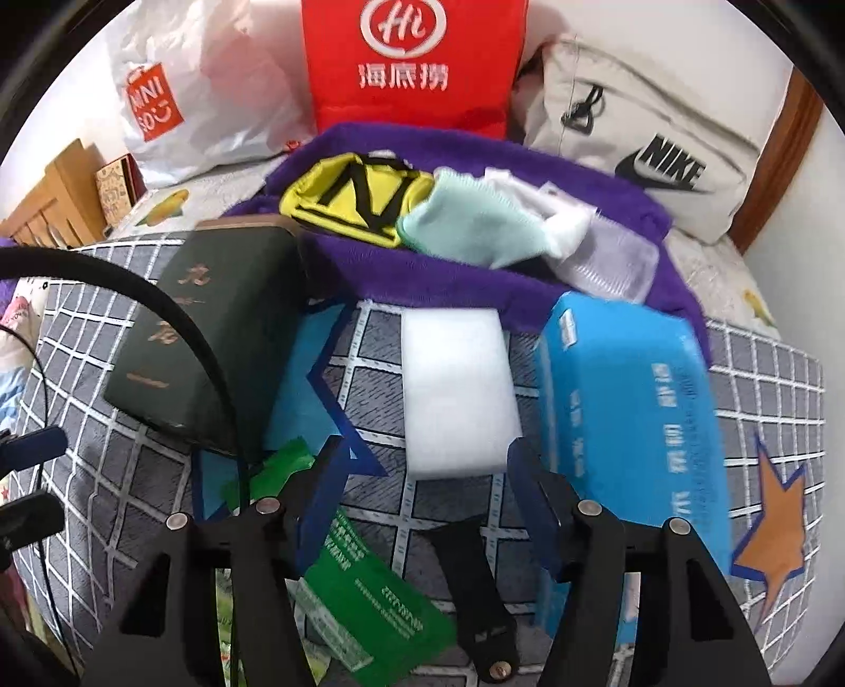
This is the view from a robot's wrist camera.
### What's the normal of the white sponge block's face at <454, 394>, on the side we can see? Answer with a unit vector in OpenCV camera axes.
[0.01, -0.52, -0.85]

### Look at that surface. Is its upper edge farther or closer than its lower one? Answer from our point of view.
farther

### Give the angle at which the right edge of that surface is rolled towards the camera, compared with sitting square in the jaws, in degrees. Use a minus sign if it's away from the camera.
-1

